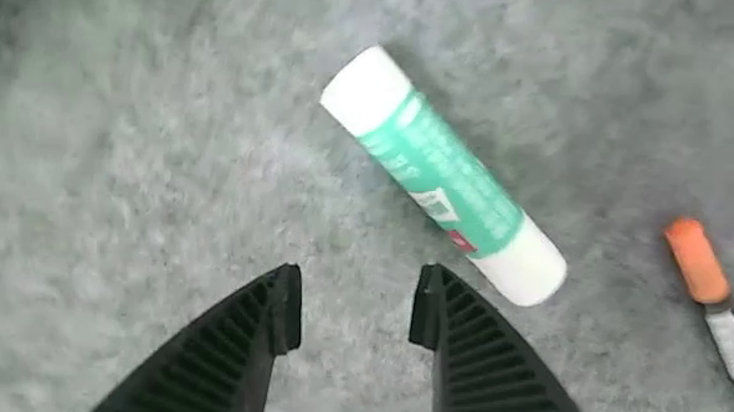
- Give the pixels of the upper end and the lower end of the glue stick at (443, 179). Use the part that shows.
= (345, 66) and (548, 298)
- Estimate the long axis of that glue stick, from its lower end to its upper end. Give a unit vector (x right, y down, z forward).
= x=-0.65, y=-0.70, z=-0.30
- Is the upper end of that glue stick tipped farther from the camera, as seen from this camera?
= no
